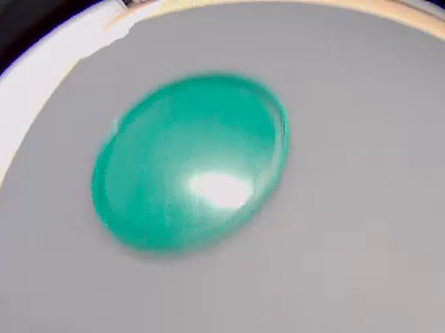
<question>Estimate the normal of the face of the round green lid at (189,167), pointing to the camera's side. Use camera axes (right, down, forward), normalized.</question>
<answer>[-0.27, -0.41, -0.87]</answer>
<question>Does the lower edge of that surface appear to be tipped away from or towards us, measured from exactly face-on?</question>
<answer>Towards.</answer>
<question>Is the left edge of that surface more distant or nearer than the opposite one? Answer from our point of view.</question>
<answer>More distant.</answer>
